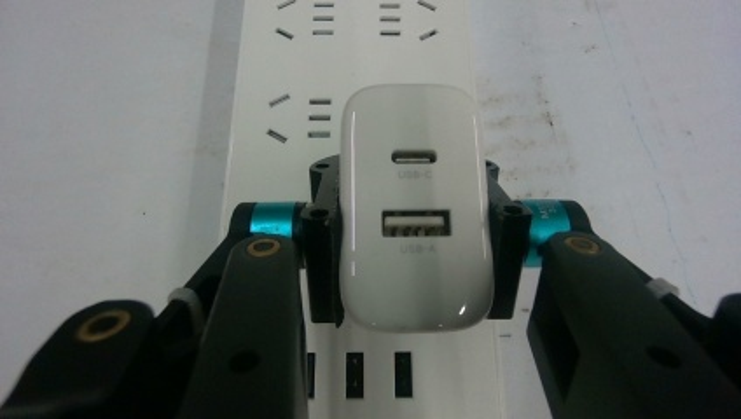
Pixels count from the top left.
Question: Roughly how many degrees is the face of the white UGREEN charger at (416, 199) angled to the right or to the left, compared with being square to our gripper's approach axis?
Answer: 1° left.

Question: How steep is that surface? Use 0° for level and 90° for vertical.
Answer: 4°.

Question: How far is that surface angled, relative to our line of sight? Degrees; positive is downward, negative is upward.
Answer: -14

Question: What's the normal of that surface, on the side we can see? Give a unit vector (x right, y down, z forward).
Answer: (0.00, -0.21, -0.98)

